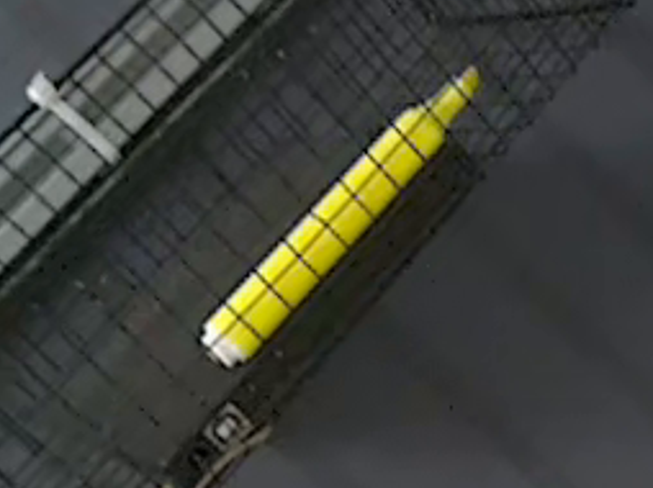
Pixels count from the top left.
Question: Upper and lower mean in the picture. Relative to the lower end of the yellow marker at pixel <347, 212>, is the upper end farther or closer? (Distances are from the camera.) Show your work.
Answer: Ends: upper <476, 73>; lower <212, 357>
Axis, lower to upper (right, down, forward): x=0.65, y=-0.70, z=0.29
Result: farther

